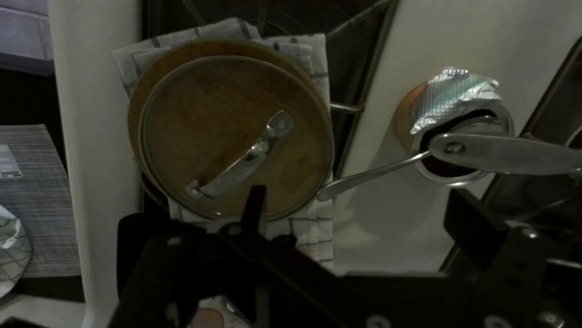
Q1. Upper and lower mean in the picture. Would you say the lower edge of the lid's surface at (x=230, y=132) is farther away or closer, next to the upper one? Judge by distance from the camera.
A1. farther away

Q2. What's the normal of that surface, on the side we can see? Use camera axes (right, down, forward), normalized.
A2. (0.01, 0.53, -0.85)

